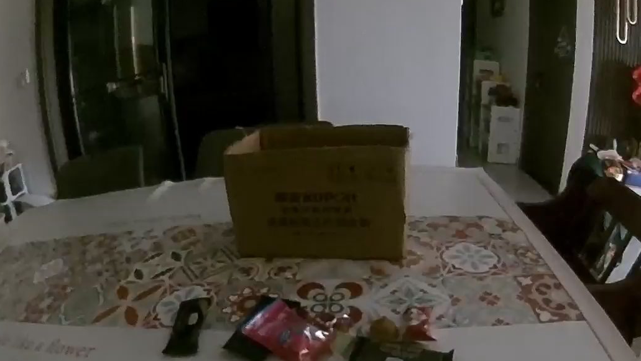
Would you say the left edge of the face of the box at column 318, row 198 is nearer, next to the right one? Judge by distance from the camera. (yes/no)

no

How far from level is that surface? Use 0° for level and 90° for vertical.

88 degrees

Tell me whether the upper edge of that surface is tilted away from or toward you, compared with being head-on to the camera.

toward

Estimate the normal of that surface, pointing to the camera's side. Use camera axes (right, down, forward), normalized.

x=-0.21, y=0.34, z=-0.92

